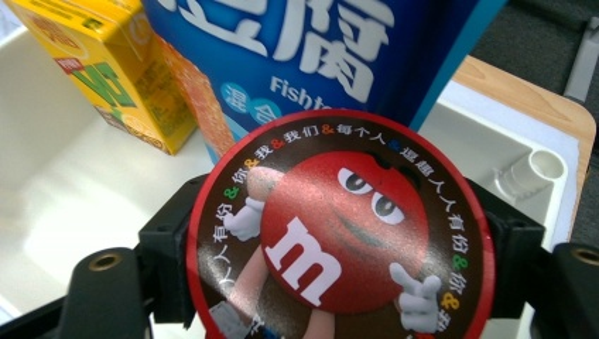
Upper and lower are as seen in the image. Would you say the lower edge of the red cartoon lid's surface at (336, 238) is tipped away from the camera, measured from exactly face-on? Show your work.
Normal (right, down, forward): x=-0.02, y=-0.38, z=-0.92
Result: No
